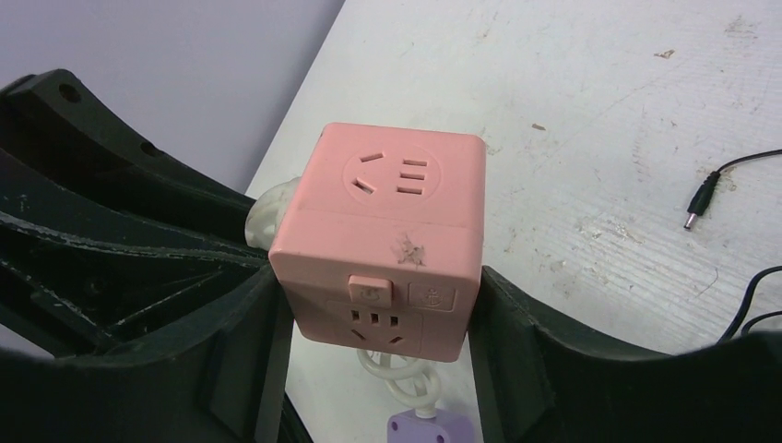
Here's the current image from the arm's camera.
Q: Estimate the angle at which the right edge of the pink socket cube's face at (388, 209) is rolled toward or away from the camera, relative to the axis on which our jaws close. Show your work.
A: Normal (right, down, forward): (-0.03, -0.59, -0.81)
Line between the fingertips: (1.00, 0.00, 0.01)
Result: 2° toward the camera.
